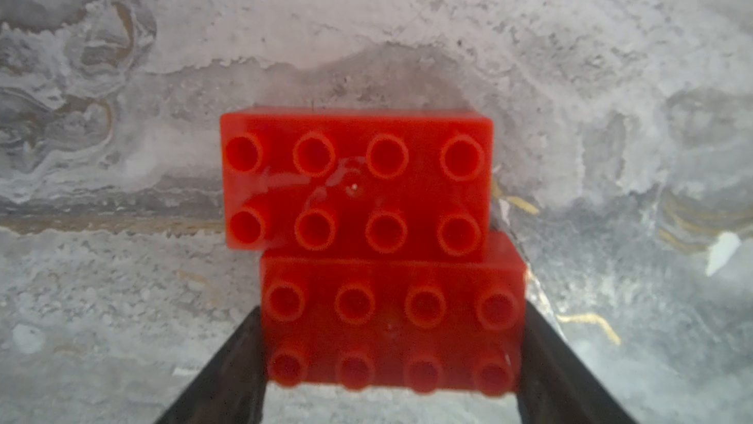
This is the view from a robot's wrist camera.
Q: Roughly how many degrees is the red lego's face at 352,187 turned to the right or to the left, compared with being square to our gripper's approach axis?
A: To the left by 5°.
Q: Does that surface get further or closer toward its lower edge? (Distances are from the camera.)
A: Further.
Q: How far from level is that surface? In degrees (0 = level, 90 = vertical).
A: 1°.
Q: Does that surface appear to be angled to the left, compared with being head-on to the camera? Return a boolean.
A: True
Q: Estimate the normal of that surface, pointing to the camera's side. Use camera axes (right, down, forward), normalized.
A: (-0.10, 0.34, -0.93)
